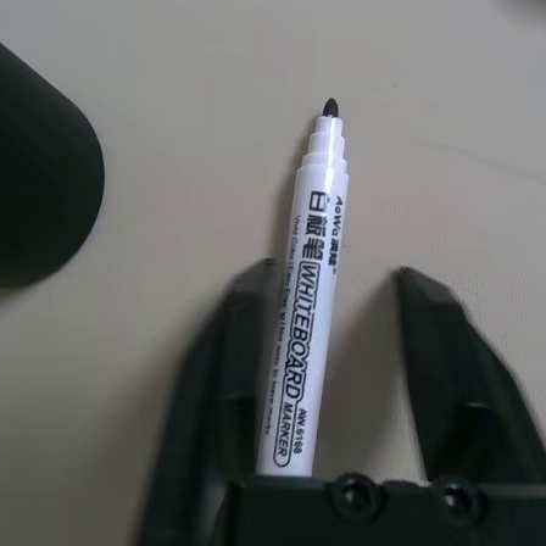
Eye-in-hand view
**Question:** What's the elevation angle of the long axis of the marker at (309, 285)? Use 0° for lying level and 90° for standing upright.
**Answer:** 5 degrees.

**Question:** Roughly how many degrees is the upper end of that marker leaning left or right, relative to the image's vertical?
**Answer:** Right by 8 degrees.

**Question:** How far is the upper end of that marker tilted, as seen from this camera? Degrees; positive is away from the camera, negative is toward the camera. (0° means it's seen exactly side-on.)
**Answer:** 6

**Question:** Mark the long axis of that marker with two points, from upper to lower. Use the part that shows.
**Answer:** (334, 101) and (283, 476)

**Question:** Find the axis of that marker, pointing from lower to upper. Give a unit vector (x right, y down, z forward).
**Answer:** [0.14, -0.98, 0.11]

